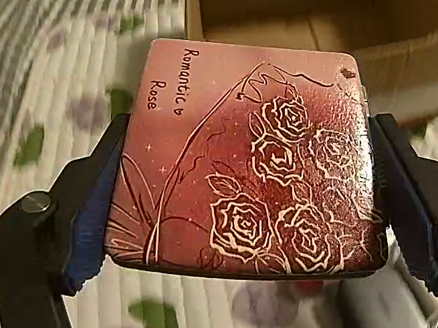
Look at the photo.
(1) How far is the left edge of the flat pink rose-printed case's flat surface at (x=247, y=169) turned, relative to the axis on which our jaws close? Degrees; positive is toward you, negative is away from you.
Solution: 4
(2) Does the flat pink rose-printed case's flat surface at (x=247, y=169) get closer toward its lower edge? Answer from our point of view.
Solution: yes
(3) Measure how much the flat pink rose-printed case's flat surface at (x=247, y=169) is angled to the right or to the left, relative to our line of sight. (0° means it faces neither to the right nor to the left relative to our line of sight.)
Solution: right by 5 degrees
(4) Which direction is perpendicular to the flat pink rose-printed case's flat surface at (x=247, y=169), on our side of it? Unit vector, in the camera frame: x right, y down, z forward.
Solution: [0.02, -0.44, -0.90]
